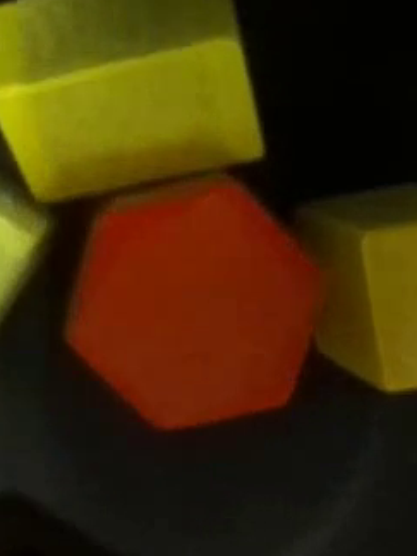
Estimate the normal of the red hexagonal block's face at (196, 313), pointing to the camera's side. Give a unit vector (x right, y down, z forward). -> x=0.24, y=0.29, z=-0.93
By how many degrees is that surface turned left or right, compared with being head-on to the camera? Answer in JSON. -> {"direction": "right", "degrees": 14}
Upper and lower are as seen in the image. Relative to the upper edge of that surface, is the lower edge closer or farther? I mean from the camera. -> Farther
